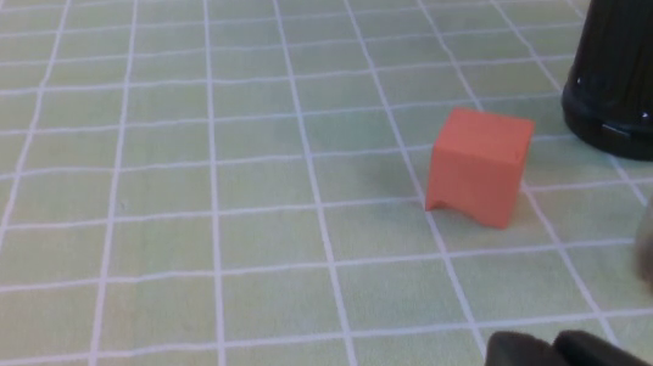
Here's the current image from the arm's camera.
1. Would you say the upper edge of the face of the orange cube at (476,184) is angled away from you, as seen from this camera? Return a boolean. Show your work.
Normal (right, down, forward): [-0.36, 0.55, -0.75]
Result: false
